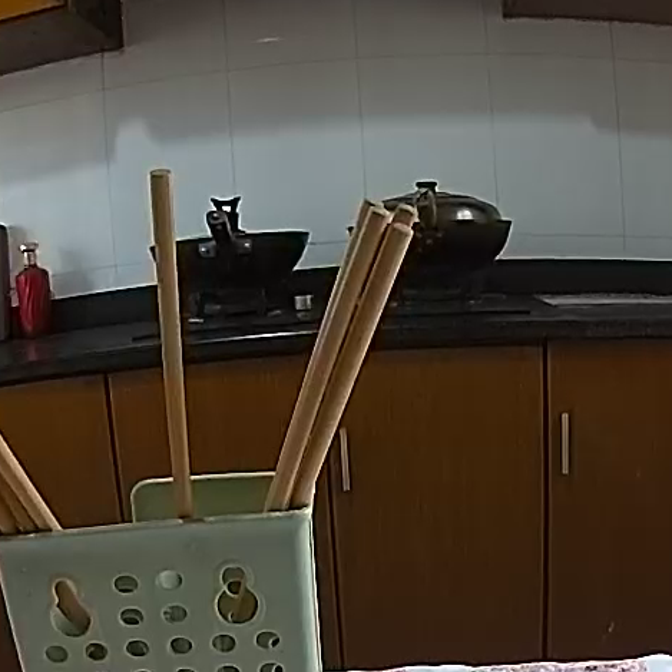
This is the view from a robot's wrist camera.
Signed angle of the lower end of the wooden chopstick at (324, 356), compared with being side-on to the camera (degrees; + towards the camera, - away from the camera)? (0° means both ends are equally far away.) -24
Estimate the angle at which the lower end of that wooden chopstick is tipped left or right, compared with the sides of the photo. 19 deg left
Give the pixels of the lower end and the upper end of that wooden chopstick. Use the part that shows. (272, 511) and (378, 203)
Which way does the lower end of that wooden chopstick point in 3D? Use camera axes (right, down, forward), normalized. (-0.30, 0.88, 0.37)
